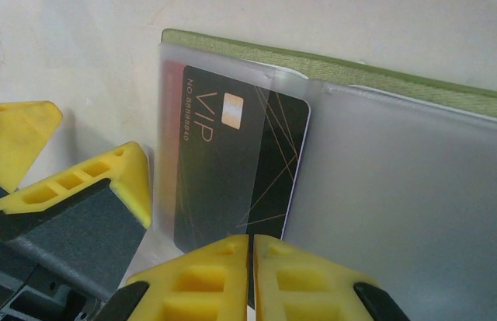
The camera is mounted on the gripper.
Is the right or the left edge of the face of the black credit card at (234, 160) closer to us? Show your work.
Normal (right, down, forward): (-0.64, 0.27, -0.72)
Result: Right.
